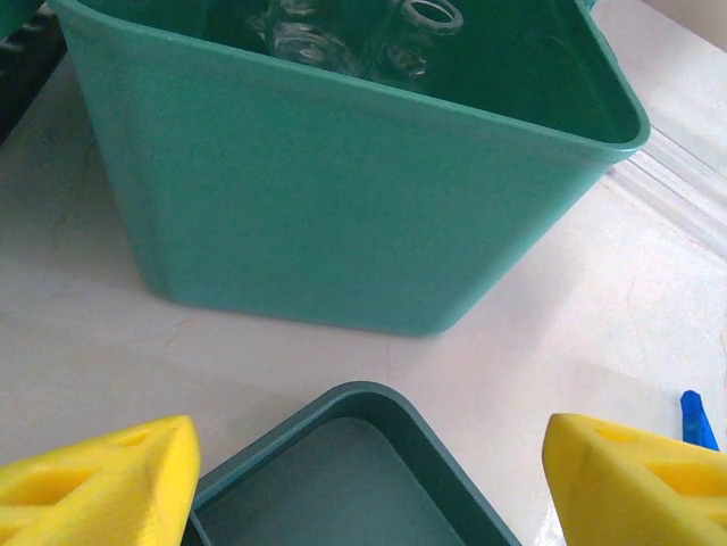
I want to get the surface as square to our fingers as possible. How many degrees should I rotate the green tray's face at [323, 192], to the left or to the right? turn it 1 degree right
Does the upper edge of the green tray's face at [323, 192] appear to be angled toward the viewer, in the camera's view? yep
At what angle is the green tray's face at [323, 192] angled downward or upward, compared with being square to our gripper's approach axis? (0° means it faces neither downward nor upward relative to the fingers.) 32 degrees down
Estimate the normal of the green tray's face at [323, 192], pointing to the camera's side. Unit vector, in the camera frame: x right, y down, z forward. [-0.02, 0.84, -0.54]
